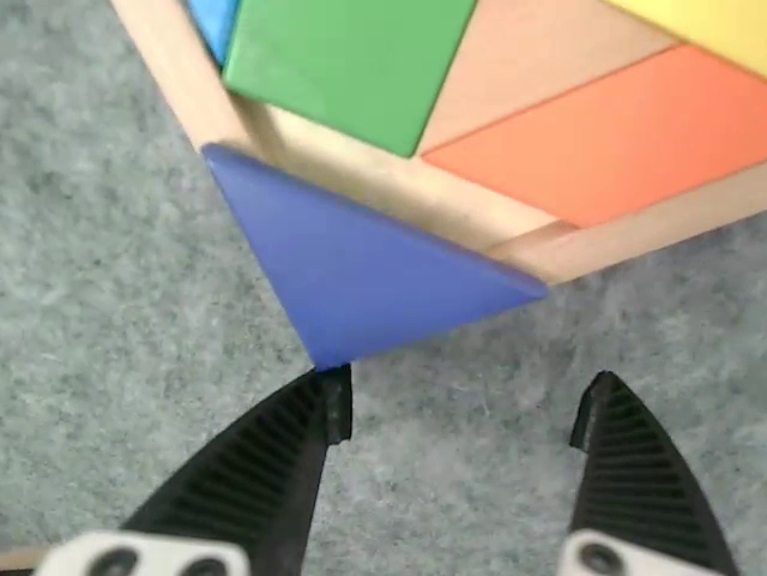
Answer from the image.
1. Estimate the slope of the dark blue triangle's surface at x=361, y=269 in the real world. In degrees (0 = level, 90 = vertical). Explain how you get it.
Normal (right, down, forward): [-0.02, 0.54, -0.84]
Up: [0.01, 0.42, -0.91]
Result: 8°.
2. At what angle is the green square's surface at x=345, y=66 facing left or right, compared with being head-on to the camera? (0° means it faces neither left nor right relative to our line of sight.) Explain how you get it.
Normal (right, down, forward): [0.00, 0.44, -0.90]
Result: 4° left.
